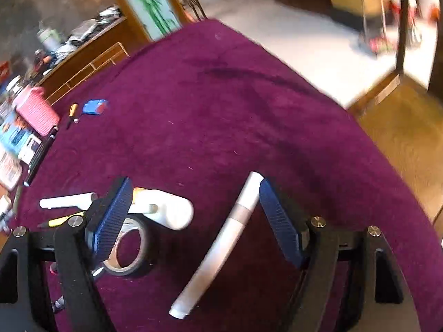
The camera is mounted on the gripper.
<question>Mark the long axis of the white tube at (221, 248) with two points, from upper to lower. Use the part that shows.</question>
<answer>(259, 173) and (174, 317)</answer>
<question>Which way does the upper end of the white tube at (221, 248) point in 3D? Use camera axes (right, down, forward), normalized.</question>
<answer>(0.45, -0.81, 0.38)</answer>
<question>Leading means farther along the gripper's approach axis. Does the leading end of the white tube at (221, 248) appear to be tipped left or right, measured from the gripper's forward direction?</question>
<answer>right</answer>
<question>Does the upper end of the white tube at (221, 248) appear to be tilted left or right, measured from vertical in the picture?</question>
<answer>right</answer>
